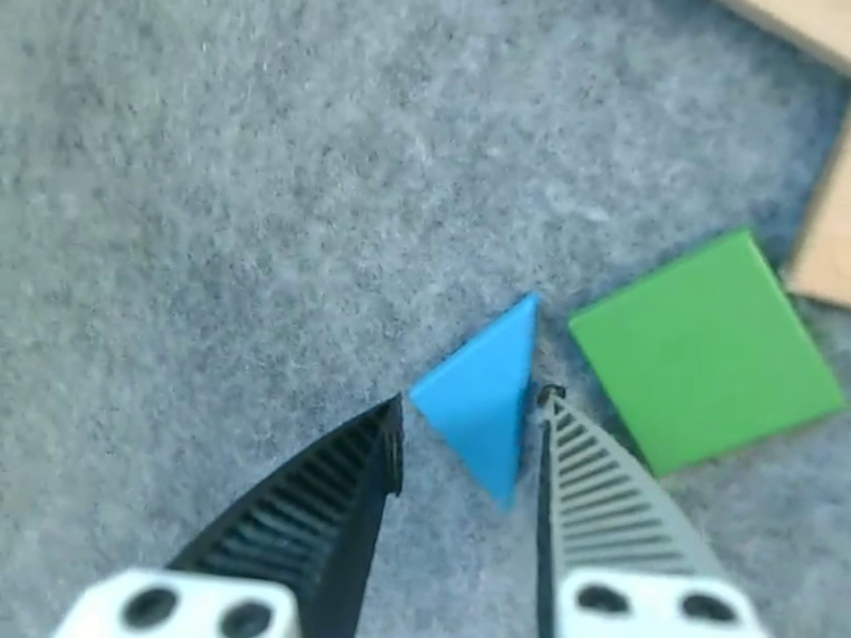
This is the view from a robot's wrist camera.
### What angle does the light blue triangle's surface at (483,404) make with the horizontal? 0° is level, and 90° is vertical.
12 degrees

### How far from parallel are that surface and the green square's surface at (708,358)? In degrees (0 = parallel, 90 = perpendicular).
12 degrees

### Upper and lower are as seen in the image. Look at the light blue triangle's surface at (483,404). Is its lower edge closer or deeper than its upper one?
deeper

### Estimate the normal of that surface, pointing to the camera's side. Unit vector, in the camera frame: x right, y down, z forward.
(-0.21, 0.10, -0.97)

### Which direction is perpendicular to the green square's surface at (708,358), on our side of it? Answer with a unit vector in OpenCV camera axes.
(-0.39, 0.18, -0.90)

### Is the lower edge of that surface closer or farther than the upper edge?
farther

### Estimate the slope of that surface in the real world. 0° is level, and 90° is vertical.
1 degree

